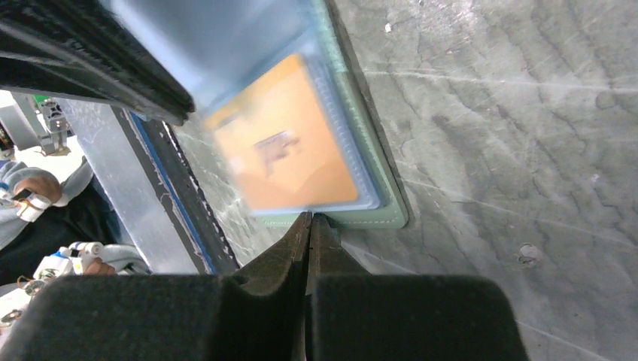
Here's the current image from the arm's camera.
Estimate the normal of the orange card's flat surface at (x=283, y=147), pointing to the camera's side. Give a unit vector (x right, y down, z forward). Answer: (-0.66, 0.41, -0.63)
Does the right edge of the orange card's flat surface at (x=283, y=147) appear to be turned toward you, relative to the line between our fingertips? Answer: Yep
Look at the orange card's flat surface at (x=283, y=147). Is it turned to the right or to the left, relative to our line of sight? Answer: To the left
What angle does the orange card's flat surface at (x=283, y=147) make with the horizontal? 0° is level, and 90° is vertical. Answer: 3 degrees
